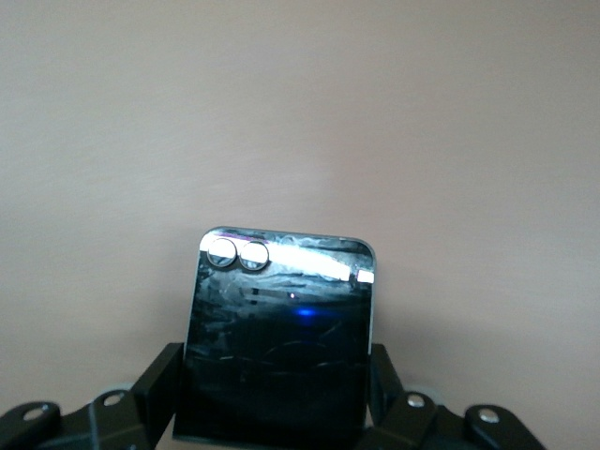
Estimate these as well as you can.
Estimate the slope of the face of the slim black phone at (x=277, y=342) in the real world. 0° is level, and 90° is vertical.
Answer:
8 degrees
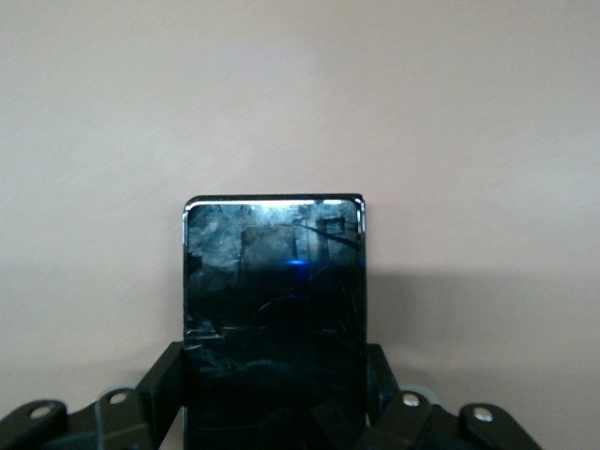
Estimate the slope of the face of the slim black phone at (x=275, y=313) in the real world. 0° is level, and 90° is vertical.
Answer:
1 degree
